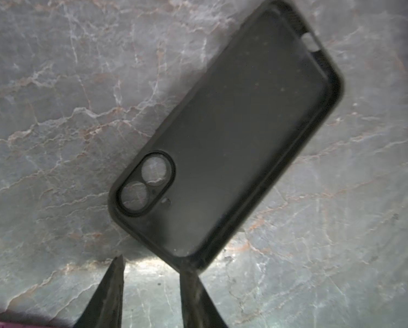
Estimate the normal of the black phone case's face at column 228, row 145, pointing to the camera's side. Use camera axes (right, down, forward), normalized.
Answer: (0.40, 0.11, -0.91)
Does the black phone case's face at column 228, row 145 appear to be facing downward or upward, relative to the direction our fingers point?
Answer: Up
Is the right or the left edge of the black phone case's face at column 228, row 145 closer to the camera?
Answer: Left
